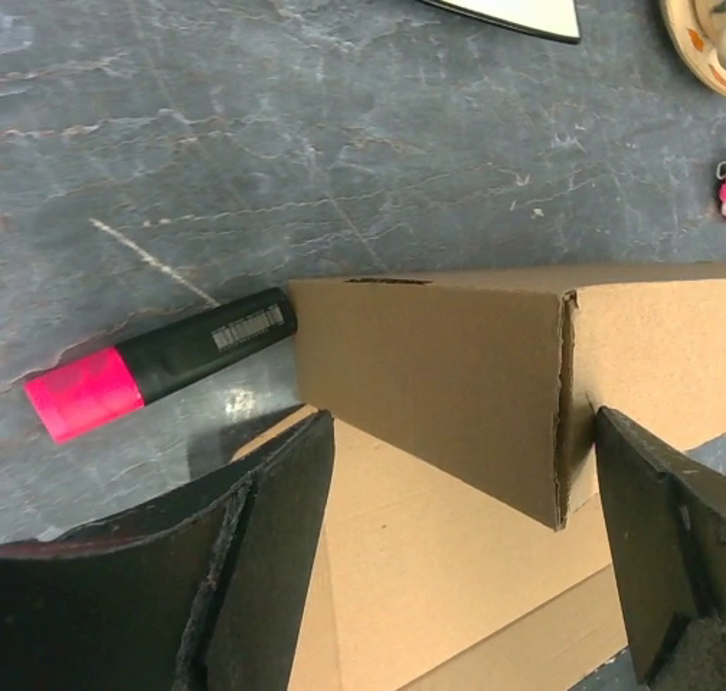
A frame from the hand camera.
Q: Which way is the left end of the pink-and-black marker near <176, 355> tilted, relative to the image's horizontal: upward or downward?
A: Down.
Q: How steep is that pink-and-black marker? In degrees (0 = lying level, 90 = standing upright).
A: 5 deg.
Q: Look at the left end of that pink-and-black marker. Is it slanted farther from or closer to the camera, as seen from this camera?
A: Closer.
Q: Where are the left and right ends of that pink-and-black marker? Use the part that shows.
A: <40, 419> and <289, 302>
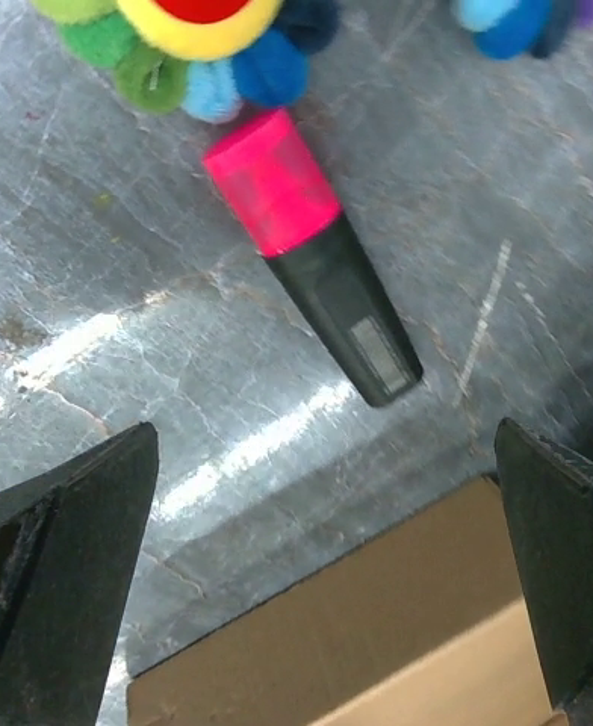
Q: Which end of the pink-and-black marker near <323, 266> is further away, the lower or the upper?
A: Lower.
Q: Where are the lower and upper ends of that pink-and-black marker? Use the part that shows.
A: <402, 395> and <239, 128>
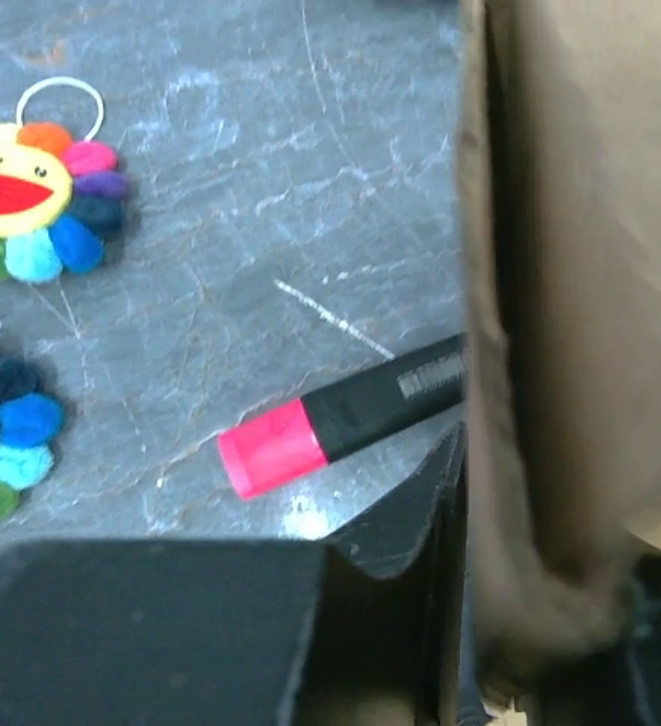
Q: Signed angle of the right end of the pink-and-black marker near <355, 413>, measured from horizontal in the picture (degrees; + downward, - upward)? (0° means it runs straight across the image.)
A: -25
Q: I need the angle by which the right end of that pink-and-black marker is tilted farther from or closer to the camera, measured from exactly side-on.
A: 2 deg closer.
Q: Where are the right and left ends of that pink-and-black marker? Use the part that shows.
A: <472, 359> and <226, 472>
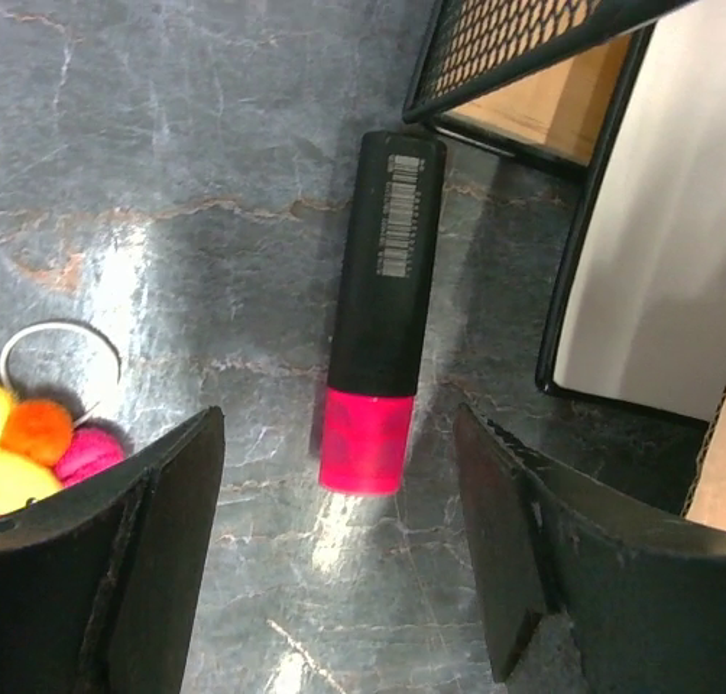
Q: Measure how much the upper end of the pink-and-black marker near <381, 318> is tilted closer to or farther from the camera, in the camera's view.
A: 7 deg closer.
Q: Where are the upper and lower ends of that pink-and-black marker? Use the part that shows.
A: <408, 134> and <355, 494>
